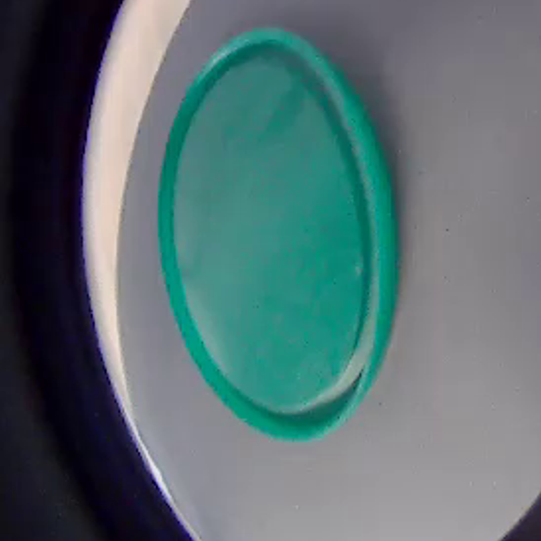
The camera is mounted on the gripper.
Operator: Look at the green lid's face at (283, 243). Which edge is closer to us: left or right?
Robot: The right edge.
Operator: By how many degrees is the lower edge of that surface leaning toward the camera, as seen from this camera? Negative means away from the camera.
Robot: -5
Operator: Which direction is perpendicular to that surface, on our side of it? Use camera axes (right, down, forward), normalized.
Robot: x=-0.66, y=0.11, z=-0.75
